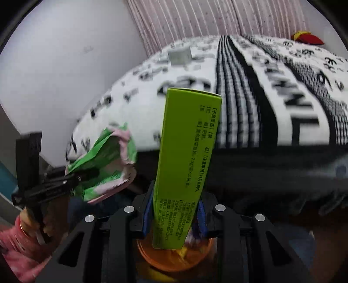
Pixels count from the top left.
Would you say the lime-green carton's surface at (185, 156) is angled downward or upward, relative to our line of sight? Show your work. Normal (right, down, forward): (-0.03, 0.25, -0.97)
Result: down
